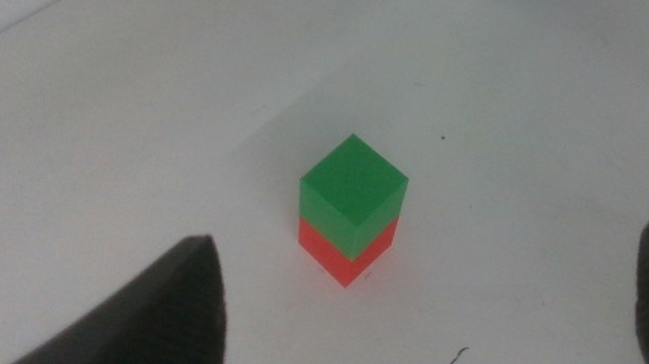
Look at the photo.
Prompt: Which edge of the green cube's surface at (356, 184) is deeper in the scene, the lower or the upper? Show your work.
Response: Normal (right, down, forward): x=0.03, y=-0.42, z=-0.91
Result: upper

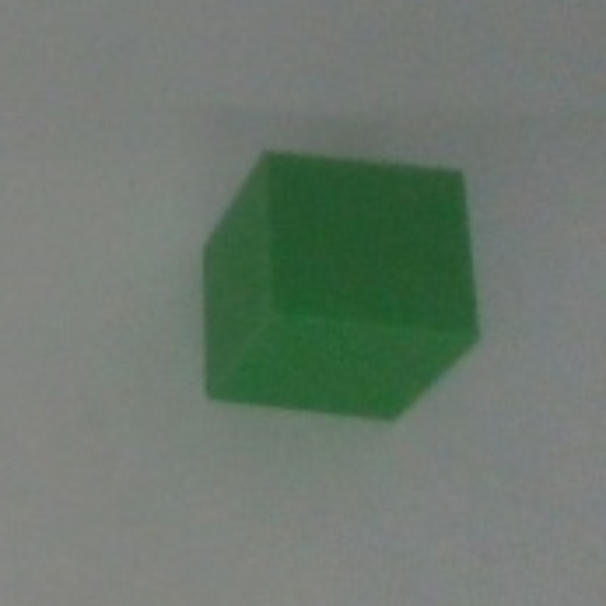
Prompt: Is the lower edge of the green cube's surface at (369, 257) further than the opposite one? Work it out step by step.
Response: Normal (right, down, forward): x=0.28, y=-0.50, z=-0.82
Result: no

